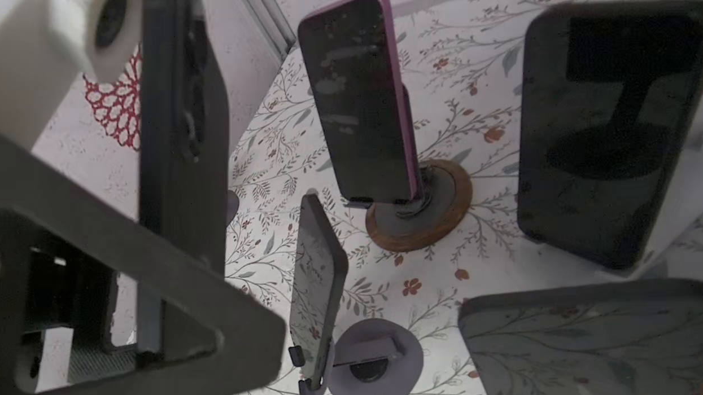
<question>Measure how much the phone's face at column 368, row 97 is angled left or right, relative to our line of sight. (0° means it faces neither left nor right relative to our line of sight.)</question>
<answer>Left by 33 degrees.</answer>
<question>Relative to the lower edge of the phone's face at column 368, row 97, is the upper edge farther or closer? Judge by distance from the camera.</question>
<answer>Closer.</answer>
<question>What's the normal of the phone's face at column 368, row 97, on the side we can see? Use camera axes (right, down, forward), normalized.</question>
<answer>[-0.52, 0.57, -0.64]</answer>
